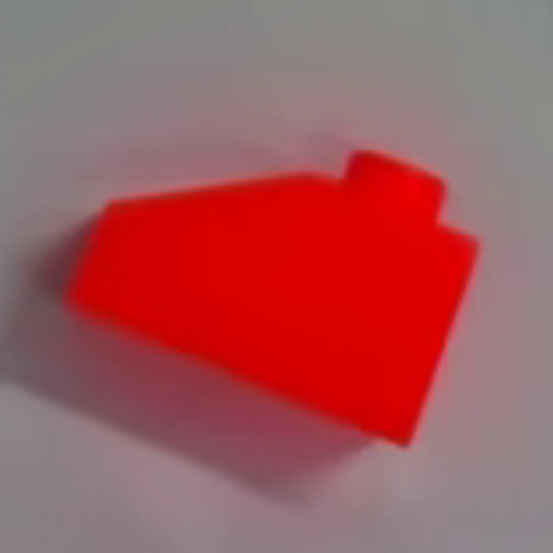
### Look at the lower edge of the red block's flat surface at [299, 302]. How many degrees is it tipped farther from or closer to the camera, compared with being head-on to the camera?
farther from the camera by 1 degree

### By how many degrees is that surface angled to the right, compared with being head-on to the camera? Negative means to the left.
8

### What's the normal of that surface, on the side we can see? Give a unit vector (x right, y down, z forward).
x=0.12, y=0.00, z=-0.99

